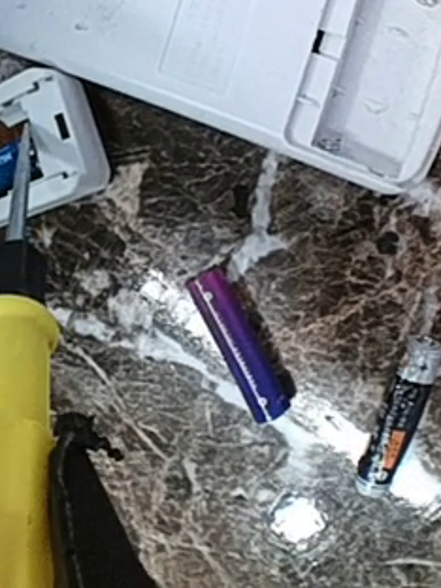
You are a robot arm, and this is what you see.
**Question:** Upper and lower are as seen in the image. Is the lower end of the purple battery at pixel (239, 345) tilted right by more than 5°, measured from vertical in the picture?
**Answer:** Yep.

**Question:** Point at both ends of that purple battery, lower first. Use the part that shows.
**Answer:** (275, 418) and (202, 273)

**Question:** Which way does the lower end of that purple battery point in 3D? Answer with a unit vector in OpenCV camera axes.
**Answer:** [0.47, 0.88, 0.03]

